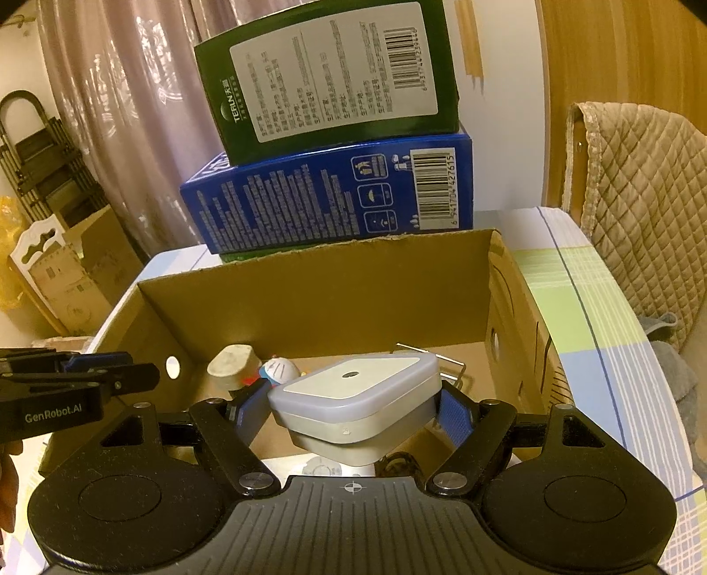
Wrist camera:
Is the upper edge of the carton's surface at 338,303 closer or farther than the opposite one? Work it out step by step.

Normal (right, down, forward): x=-0.06, y=0.65, z=-0.76
Result: Closer

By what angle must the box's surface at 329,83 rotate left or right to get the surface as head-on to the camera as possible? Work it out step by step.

Normal (right, down, forward): x=-0.15, y=0.67, z=-0.73
Result: Turn it 13° right

